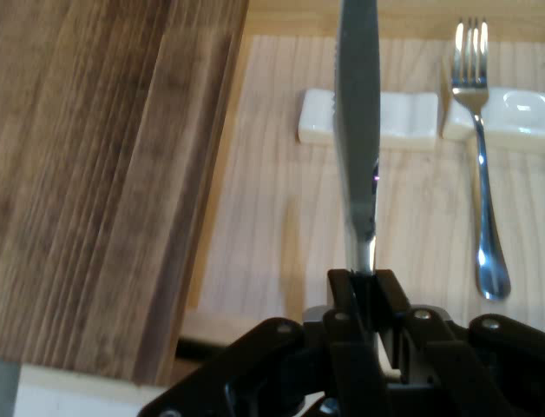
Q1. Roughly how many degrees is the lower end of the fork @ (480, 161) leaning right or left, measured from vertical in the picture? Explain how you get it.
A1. Ends: lower (495, 300); upper (466, 19)
Result: Right by 6 deg

